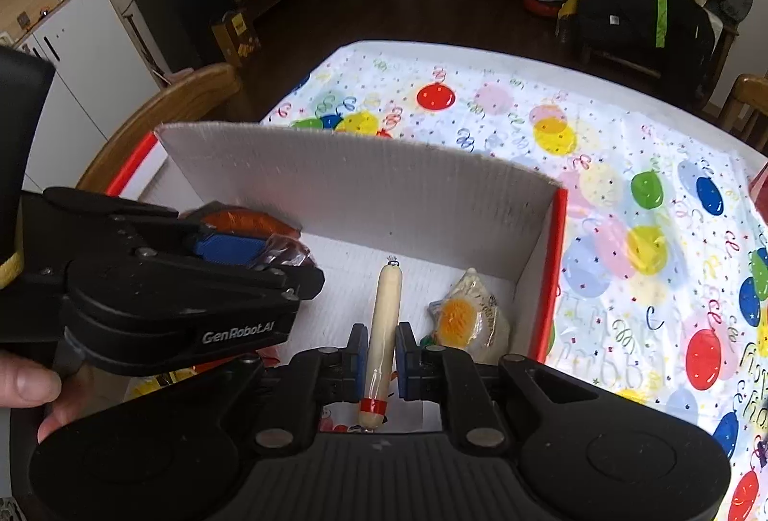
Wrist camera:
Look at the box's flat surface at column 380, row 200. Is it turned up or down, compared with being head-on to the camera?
Down
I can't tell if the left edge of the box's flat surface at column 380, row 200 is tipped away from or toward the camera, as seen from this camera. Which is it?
Away
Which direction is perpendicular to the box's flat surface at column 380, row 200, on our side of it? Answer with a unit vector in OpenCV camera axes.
[-0.33, 0.82, -0.46]
